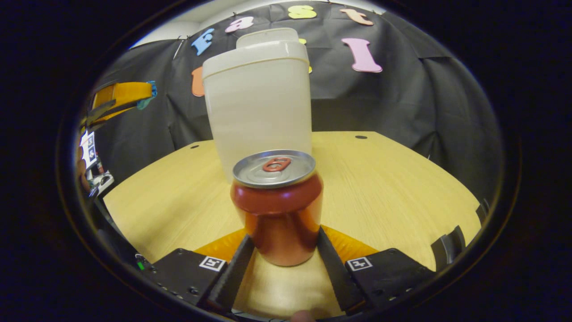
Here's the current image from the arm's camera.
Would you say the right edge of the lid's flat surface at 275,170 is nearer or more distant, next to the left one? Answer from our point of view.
Nearer.

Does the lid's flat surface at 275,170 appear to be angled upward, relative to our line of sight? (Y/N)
Y

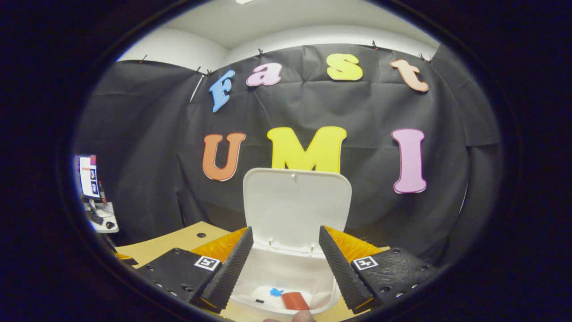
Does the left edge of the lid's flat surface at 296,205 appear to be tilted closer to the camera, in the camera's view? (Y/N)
N

